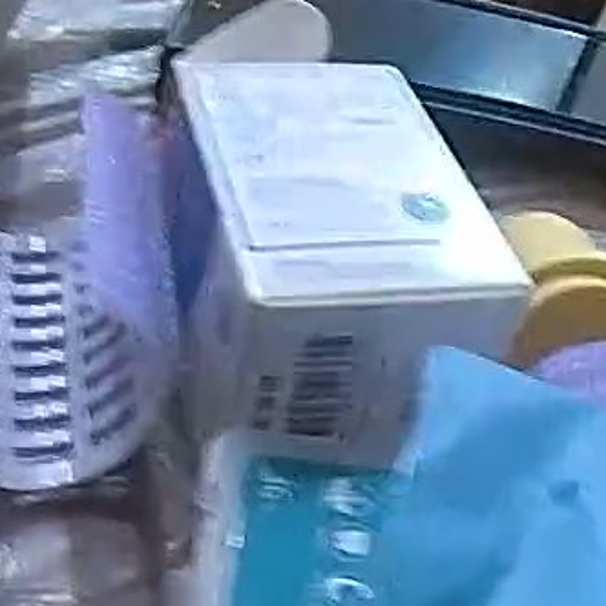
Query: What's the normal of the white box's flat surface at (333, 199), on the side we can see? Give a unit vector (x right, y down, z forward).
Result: [0.18, -0.78, -0.60]
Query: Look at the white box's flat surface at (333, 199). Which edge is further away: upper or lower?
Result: Upper.
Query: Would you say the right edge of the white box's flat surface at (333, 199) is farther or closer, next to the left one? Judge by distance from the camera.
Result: Farther.
